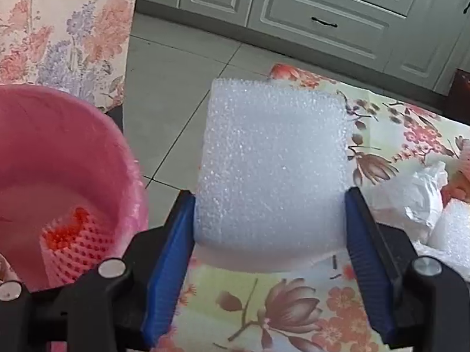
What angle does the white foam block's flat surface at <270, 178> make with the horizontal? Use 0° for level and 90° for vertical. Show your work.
Normal (right, down, forward): x=0.09, y=-0.31, z=-0.95
Up: x=0.16, y=-0.64, z=-0.75
Result: 23°
